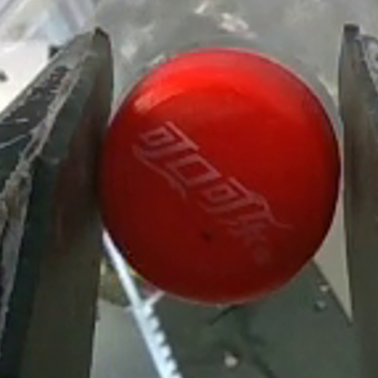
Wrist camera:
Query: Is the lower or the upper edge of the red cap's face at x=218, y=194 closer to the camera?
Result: the upper edge
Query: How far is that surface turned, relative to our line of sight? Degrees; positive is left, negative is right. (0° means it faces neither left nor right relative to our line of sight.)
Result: 4
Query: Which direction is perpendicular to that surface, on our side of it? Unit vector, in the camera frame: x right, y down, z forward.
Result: (-0.10, 0.29, -0.95)
